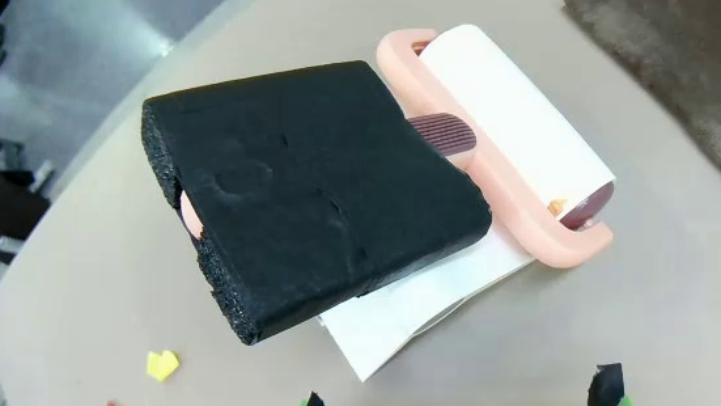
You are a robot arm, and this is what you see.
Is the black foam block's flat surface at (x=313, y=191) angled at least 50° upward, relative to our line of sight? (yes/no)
No.
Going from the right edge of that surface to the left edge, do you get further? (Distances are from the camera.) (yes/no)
No.
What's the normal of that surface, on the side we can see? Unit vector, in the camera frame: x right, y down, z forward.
(0.29, -0.58, -0.76)
